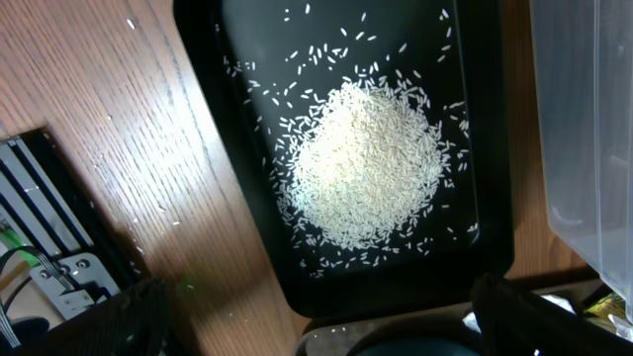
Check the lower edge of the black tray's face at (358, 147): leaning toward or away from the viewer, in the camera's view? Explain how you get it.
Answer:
Normal (right, down, forward): [-0.03, 0.38, -0.92]
Result: Away
